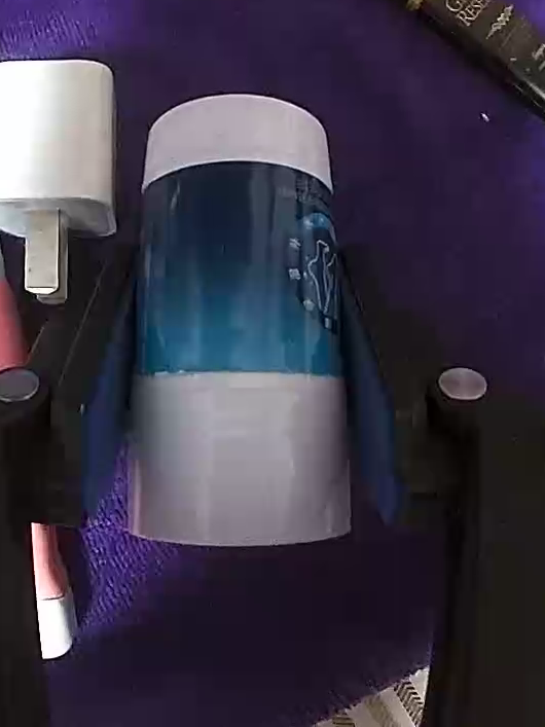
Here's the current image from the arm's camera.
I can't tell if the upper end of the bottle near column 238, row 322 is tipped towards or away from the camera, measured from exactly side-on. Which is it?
Away from the camera
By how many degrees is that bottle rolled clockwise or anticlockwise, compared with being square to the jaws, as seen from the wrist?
2 degrees anticlockwise
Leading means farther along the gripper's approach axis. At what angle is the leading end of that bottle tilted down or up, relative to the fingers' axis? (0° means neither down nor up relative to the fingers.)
47 degrees up
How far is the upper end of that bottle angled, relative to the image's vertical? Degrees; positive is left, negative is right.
1
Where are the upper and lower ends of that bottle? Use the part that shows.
column 232, row 93 and column 243, row 547
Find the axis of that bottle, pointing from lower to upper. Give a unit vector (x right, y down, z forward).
x=-0.04, y=-1.00, z=0.08
